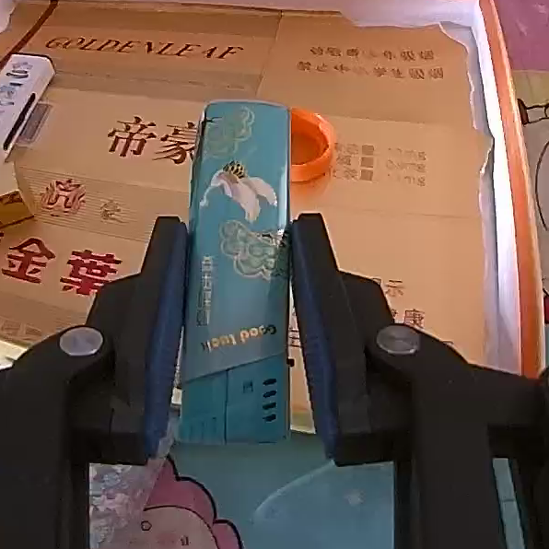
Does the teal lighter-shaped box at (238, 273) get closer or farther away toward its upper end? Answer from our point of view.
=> Farther away.
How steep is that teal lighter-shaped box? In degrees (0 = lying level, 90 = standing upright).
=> 12°.
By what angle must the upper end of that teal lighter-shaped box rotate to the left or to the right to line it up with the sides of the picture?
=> 0°.
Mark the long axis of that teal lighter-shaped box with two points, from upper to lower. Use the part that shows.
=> (239, 100) and (237, 444)
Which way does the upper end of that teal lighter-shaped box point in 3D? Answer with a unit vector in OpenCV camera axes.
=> x=-0.02, y=-0.95, z=0.30
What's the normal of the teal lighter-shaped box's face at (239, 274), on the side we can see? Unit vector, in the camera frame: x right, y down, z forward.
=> x=0.07, y=-0.30, z=-0.95
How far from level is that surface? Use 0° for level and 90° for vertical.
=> 13°.
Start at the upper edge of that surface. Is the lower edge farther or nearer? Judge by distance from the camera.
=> Nearer.
